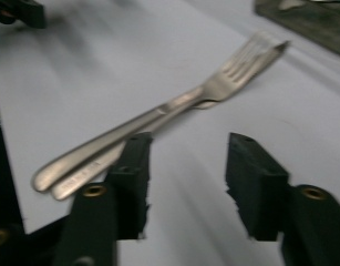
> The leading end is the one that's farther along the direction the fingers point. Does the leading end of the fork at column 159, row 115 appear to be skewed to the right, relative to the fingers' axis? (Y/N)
Y
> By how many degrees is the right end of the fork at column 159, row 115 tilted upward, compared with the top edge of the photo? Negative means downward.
28
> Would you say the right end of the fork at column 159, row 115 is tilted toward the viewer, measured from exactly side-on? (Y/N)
N
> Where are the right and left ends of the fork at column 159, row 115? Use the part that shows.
column 289, row 46 and column 30, row 182
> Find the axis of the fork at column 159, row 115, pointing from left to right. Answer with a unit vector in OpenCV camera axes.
(0.87, -0.47, 0.15)
